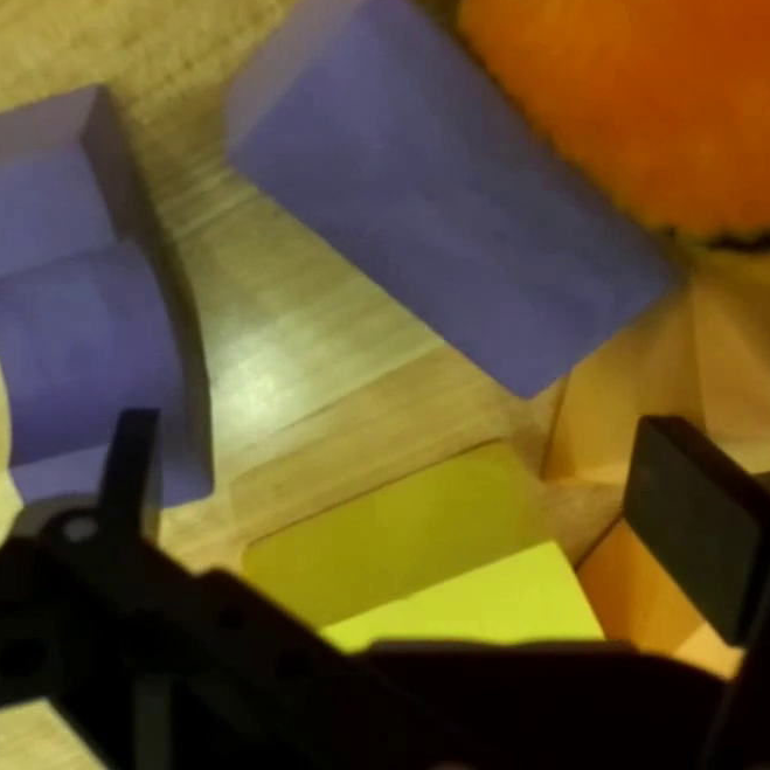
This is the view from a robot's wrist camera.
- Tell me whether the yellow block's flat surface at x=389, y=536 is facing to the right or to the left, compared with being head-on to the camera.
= Left
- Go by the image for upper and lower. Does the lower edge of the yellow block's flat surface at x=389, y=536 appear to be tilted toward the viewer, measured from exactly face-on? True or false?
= True
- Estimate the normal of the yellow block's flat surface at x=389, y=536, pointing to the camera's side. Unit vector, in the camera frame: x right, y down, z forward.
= (-0.37, -0.69, -0.62)
